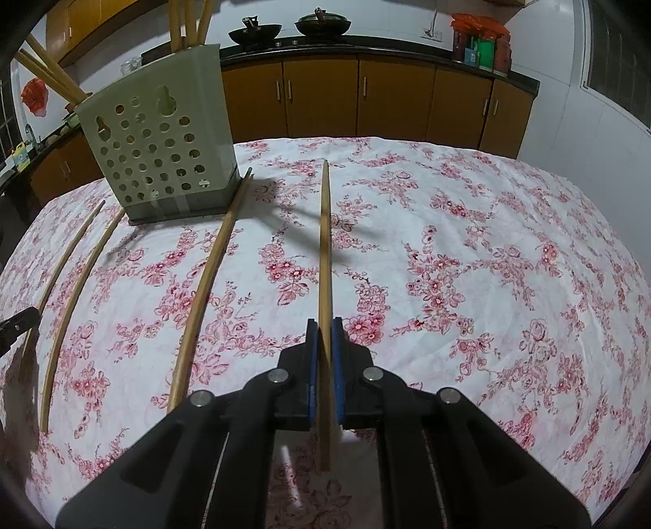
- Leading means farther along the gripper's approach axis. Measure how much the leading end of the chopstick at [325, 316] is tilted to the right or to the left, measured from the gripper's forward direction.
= 0°
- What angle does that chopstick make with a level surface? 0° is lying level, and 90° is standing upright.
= 1°
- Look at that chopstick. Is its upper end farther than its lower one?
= yes
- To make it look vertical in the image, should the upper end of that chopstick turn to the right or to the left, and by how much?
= 0°
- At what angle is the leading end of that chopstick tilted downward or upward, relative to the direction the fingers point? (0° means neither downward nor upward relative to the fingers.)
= 34° up
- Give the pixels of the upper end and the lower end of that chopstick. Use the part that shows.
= [324, 160] and [326, 471]
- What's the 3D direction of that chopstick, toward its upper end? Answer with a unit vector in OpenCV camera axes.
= (0.00, -0.75, 0.66)
